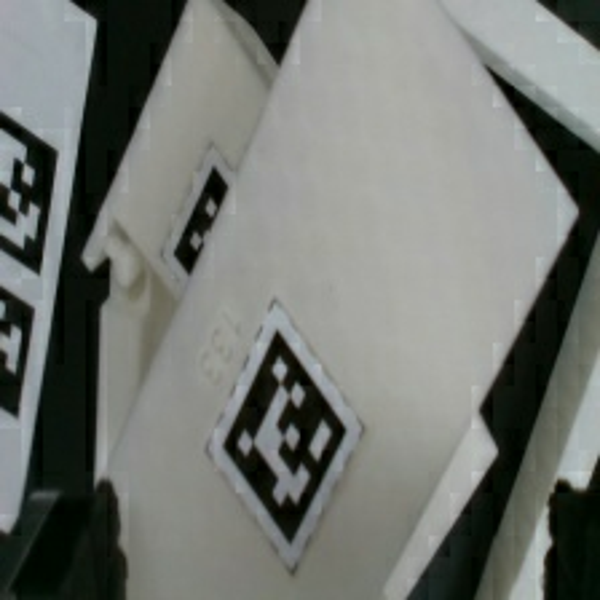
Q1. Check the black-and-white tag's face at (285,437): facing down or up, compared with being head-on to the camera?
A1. down

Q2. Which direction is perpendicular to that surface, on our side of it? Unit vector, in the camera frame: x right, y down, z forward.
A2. x=-0.08, y=0.14, z=-0.99

